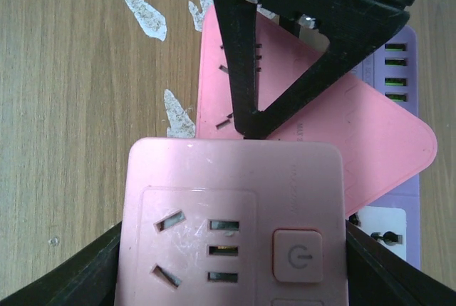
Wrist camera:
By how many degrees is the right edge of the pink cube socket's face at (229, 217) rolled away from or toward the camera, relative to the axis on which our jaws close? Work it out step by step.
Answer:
Normal (right, down, forward): x=-0.05, y=-0.14, z=-0.99
Line between the fingertips: x=1.00, y=-0.01, z=-0.01
Result: 2 degrees toward
